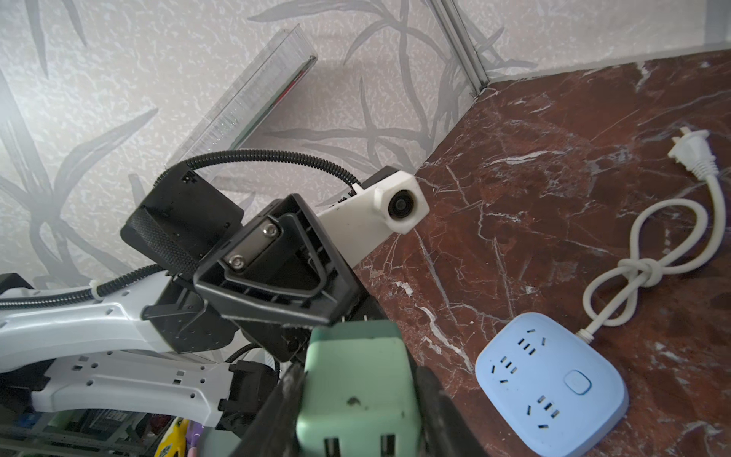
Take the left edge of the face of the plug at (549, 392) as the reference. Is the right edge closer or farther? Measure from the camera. Closer
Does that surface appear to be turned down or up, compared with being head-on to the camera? Up
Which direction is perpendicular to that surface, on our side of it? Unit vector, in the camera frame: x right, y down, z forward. [-0.64, -0.57, -0.51]
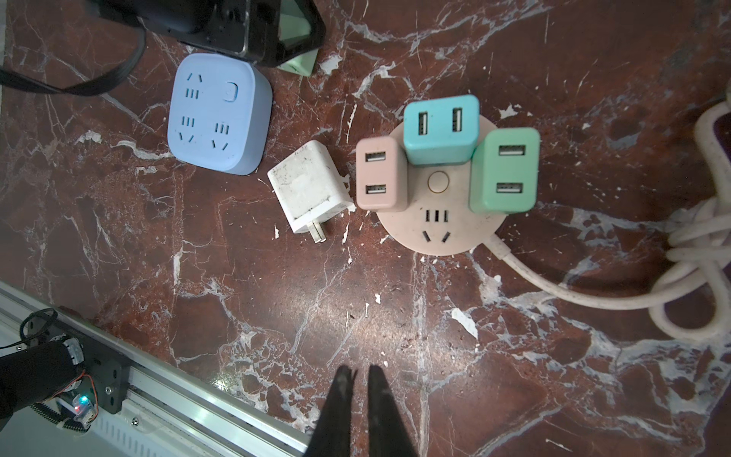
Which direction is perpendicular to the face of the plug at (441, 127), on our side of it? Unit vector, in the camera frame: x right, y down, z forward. [-0.28, 0.00, -0.96]
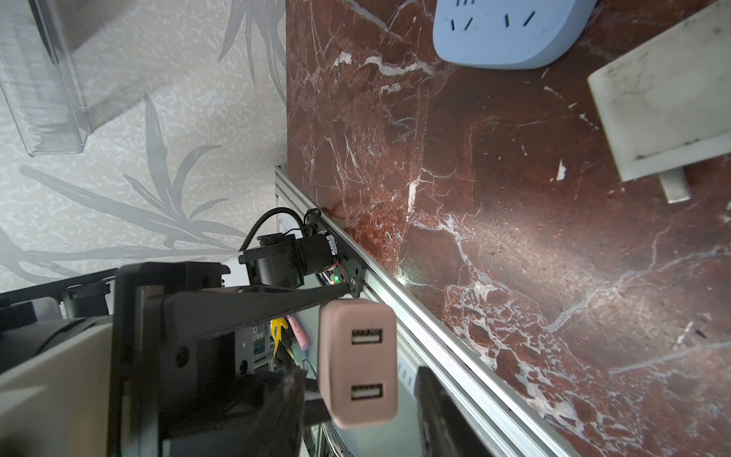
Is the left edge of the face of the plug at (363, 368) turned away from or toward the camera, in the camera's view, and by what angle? 13 degrees toward
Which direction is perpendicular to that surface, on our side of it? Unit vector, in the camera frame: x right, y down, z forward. [0.22, -0.17, -0.96]
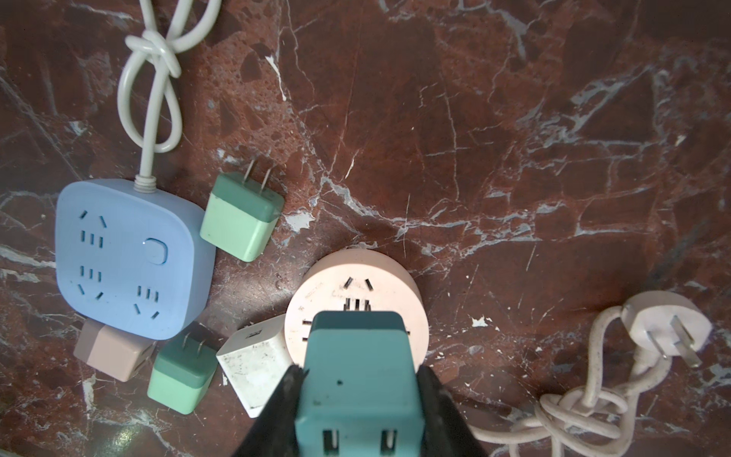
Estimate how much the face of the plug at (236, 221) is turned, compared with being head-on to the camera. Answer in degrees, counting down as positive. 17
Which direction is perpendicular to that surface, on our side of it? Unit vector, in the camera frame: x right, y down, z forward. [-0.04, 0.28, -0.96]
